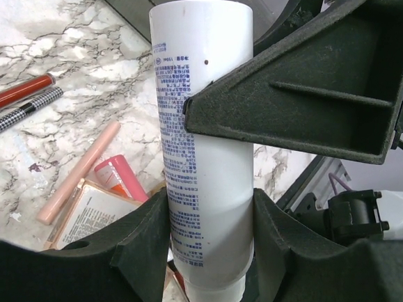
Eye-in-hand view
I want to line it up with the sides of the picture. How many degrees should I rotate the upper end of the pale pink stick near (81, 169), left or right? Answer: turn it 37 degrees left
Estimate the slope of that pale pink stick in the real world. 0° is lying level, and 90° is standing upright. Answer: 0 degrees
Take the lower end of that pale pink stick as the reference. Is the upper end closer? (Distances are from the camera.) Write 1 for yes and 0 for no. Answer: 0
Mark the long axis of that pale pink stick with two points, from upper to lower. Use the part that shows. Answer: (117, 121) and (40, 222)
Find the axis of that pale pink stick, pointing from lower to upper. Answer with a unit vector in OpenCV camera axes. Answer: (0.31, -0.72, 0.62)
